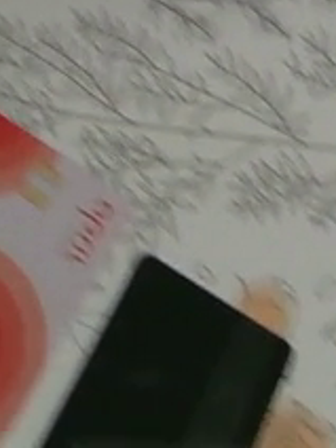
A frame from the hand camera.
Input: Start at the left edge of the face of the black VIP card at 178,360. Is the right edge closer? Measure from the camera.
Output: no
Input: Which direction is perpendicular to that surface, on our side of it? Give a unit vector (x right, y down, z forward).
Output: [0.32, -0.13, -0.94]
